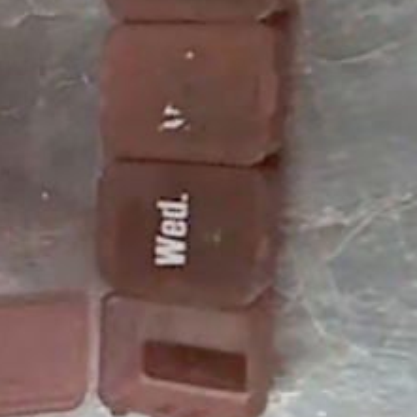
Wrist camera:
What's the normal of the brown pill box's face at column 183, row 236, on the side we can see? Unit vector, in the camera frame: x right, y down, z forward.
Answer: [-0.34, 0.10, -0.93]
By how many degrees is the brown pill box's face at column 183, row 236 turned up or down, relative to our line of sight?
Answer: down by 8 degrees
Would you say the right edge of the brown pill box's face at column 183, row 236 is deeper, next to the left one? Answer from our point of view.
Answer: no
